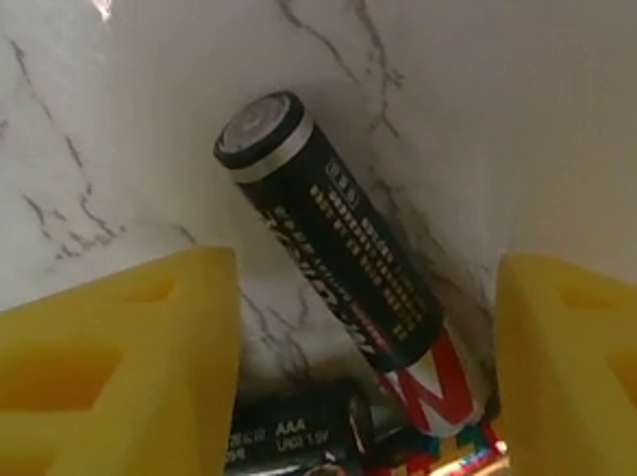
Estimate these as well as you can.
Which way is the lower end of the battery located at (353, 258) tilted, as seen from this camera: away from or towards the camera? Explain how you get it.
Ends: lower (471, 425); upper (247, 106)
Axis, upper to lower (right, down, forward): [0.50, 0.68, 0.54]
Result: Away from the camera.
